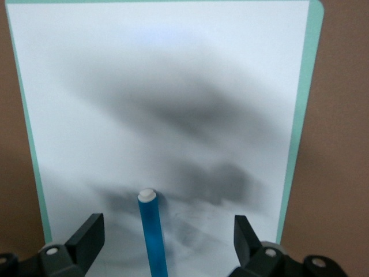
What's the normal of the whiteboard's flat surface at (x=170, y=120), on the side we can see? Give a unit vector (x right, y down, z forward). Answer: x=-0.06, y=0.26, z=-0.96
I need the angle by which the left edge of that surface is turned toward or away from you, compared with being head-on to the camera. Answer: 7 degrees away from me
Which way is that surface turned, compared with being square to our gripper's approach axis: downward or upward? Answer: downward
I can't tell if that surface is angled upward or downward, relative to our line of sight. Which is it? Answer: downward
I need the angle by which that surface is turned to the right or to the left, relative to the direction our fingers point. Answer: 4 degrees to the left
